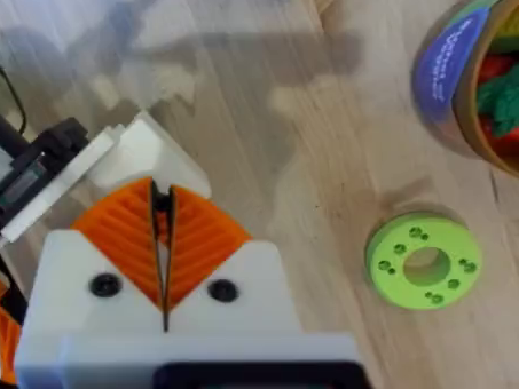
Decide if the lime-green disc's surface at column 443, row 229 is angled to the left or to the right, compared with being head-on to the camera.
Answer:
To the right.
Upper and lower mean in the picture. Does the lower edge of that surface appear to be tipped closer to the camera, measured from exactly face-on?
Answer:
Nope.
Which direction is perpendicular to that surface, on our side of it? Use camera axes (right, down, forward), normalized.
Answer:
x=0.11, y=0.30, z=-0.95
